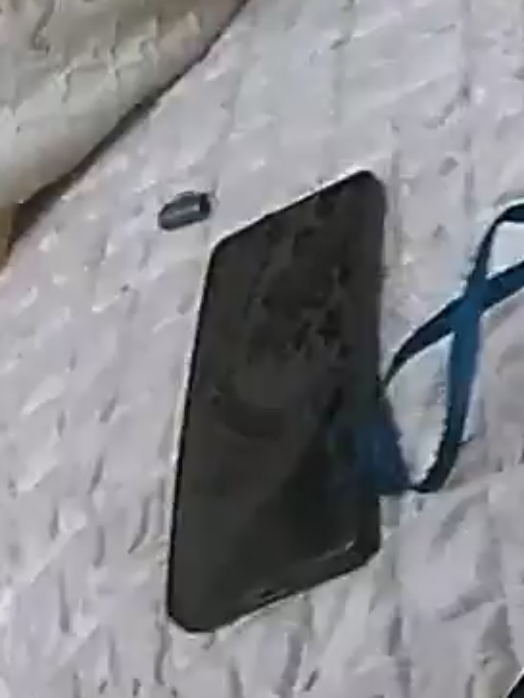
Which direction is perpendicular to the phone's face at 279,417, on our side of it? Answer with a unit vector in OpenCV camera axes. [-0.57, -0.62, -0.53]
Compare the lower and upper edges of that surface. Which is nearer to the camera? lower
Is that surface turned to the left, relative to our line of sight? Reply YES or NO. YES
